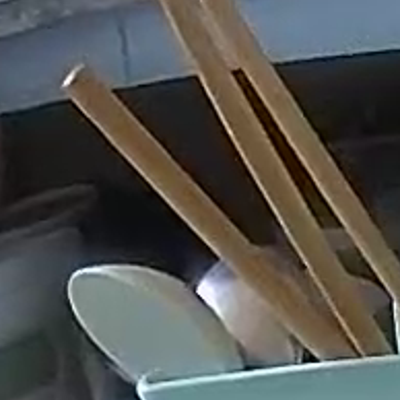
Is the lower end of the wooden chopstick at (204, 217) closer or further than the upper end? further
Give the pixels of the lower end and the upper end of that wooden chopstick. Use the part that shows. (344, 360) and (69, 73)
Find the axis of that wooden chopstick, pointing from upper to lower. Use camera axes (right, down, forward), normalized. [0.69, 0.69, 0.22]
